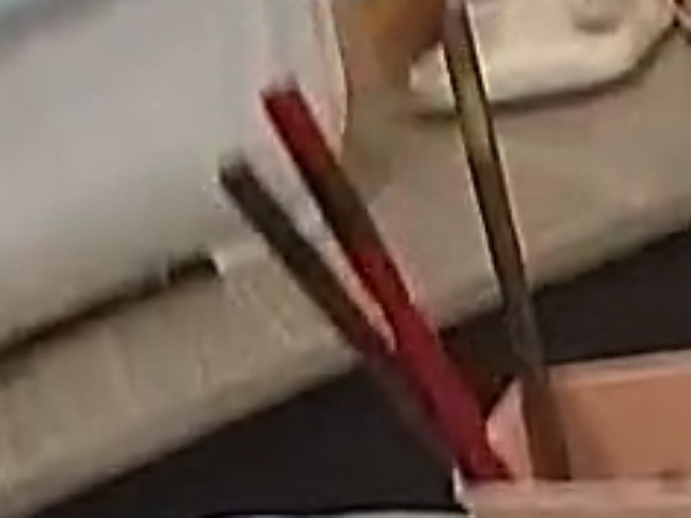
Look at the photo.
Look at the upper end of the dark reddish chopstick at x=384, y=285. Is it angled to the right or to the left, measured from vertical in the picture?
To the left
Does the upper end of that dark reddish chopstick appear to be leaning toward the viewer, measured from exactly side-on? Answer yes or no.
Yes
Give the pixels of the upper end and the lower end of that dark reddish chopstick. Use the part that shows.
x=275, y=84 and x=497, y=484
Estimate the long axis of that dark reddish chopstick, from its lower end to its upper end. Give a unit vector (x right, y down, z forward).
[-0.48, -0.83, -0.30]
